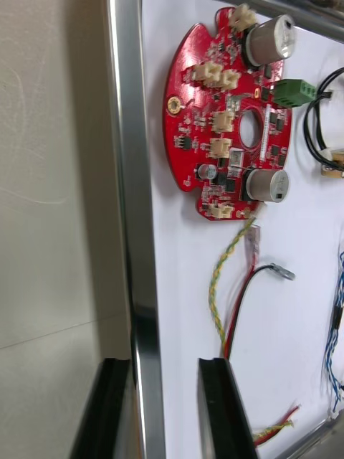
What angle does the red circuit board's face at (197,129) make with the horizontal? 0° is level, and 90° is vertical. 3°
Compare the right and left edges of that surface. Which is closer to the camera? the left edge
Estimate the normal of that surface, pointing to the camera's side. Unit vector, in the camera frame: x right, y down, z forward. (0.56, 0.18, -0.81)
